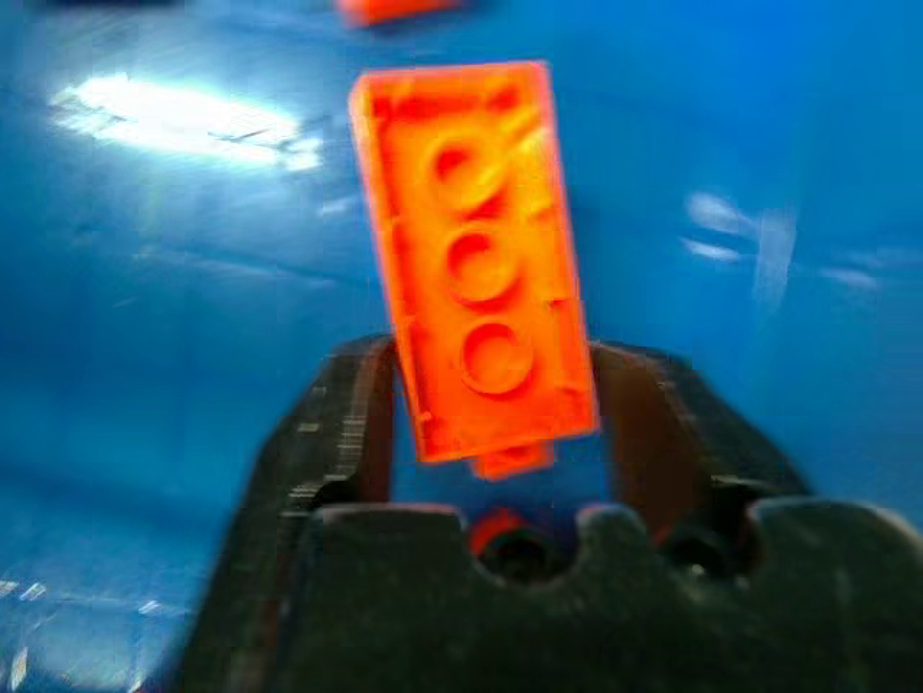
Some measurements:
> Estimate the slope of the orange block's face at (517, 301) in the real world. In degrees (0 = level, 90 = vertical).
4°
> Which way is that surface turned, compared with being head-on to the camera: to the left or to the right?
right
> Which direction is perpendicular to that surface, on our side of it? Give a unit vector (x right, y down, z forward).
(0.09, 0.10, -0.99)
